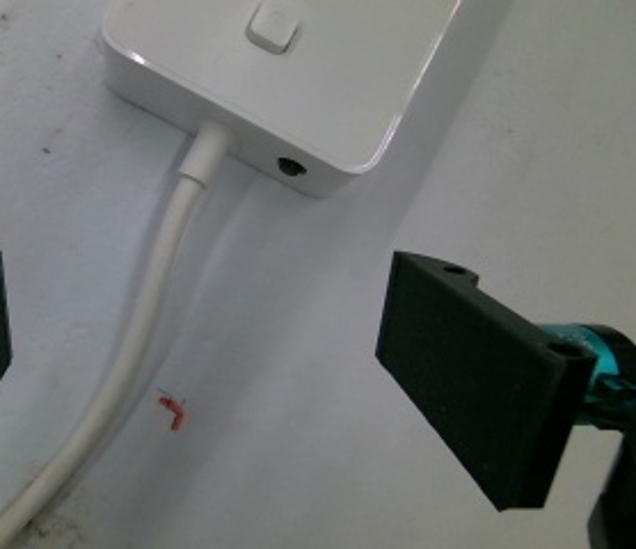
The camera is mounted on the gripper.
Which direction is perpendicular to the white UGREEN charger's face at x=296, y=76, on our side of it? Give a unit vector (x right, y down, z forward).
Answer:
(0.35, -0.05, -0.94)
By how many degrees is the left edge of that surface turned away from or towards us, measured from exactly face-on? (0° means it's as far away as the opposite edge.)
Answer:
18° towards.
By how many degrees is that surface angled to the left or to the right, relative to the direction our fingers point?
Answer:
2° right.
